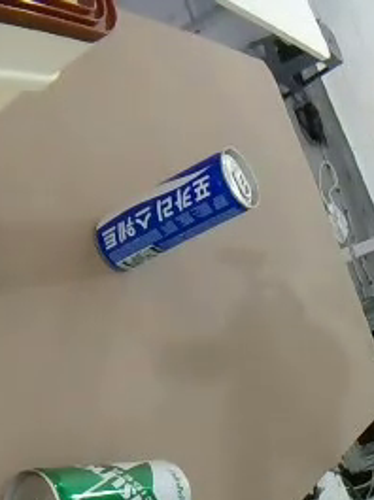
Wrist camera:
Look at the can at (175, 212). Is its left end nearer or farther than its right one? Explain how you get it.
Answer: Ends: left (100, 253); right (252, 174)
Axis, right to left (right, down, forward): (-0.80, 0.38, 0.46)
Result: Farther.
